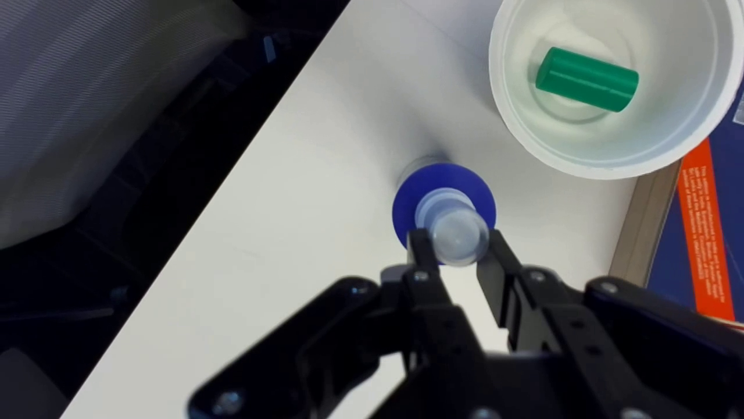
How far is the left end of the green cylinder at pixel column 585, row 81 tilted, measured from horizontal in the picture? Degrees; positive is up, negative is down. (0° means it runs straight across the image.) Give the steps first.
Ends: left column 540, row 66; right column 633, row 96
Result: 18
